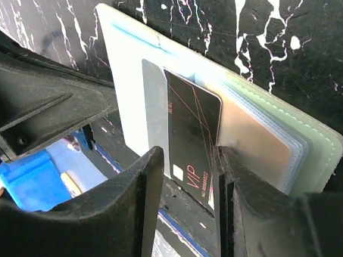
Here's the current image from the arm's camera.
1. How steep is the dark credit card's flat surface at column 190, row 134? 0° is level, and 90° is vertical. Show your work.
Normal (right, down, forward): [-0.72, 0.47, -0.50]
Up: [-0.76, 0.47, -0.45]
Result: 3°
